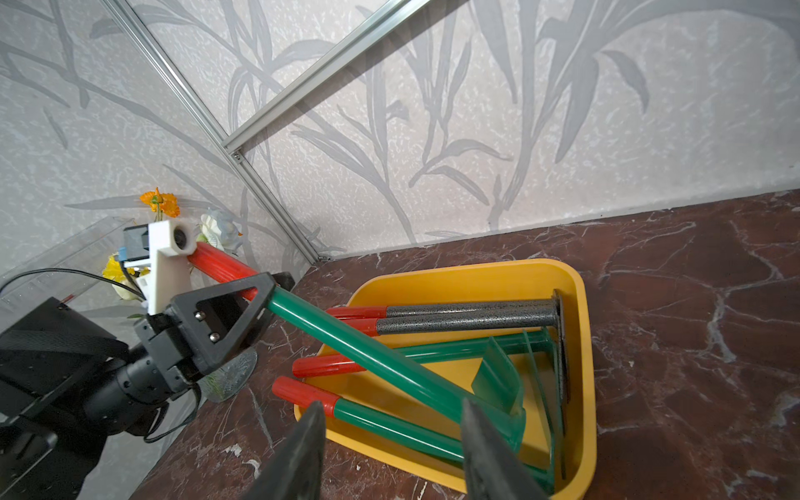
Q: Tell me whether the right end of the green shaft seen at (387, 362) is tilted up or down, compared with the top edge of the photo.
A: Down.
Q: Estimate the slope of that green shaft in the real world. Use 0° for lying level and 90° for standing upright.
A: 36°.
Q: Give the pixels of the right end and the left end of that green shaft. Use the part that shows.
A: (523, 435) and (268, 299)
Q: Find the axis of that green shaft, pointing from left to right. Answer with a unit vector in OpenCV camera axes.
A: x=0.91, y=0.36, z=-0.20
